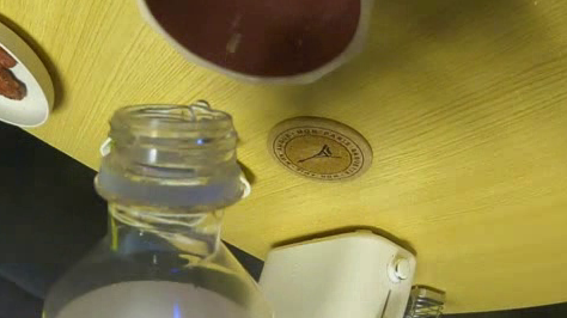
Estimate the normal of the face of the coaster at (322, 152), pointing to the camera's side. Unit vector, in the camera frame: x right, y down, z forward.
[-0.28, 0.81, -0.51]

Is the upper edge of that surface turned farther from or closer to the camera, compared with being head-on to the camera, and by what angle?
closer by 56 degrees

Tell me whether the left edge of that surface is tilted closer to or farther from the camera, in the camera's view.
farther

